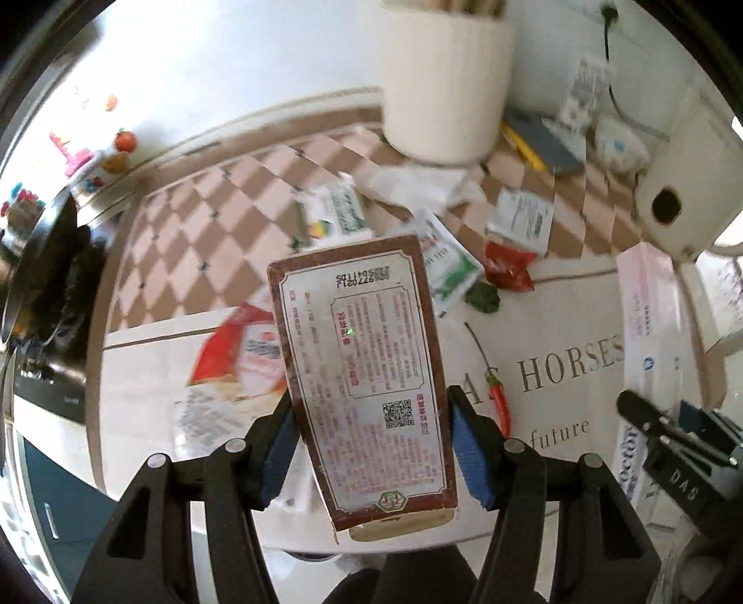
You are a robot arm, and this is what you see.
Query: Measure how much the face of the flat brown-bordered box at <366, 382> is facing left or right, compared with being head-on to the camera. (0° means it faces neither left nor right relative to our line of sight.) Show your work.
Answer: Normal (right, down, forward): (0.02, -0.05, -1.00)
Result: 0 degrees
